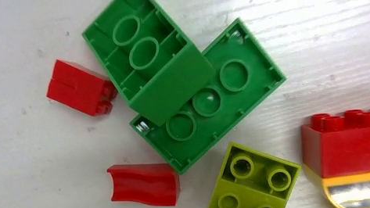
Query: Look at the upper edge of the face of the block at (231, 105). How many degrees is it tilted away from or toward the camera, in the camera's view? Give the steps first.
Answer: Normal (right, down, forward): [-0.16, -0.03, -0.99]
Result: Away from the camera by 2 deg
